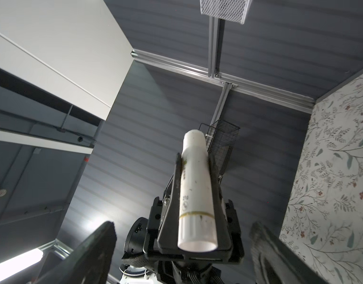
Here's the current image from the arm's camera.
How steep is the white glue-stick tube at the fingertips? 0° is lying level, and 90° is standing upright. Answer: 20°
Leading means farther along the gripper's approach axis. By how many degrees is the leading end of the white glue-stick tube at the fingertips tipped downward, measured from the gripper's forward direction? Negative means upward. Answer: -17
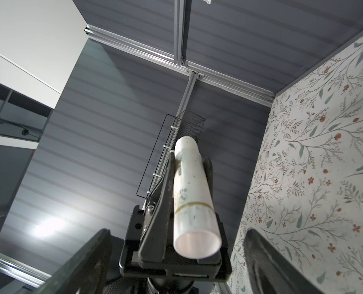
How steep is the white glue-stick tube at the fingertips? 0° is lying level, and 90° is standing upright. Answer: 14°
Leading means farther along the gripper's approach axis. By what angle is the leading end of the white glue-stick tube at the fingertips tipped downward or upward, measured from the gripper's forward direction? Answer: up by 7°
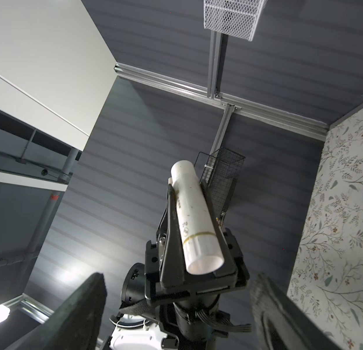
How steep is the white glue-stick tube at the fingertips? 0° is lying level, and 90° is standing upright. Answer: 30°
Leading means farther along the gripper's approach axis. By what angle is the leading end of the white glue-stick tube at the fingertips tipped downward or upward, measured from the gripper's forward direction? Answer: up by 16°
